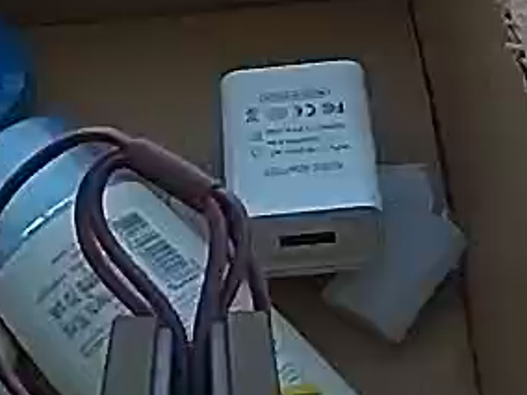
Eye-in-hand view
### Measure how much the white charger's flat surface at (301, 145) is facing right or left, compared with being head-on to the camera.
Left by 5°

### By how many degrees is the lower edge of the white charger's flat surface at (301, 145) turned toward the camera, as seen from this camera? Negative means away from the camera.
41

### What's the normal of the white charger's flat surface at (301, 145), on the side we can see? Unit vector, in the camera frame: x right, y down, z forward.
(-0.09, -0.63, -0.77)

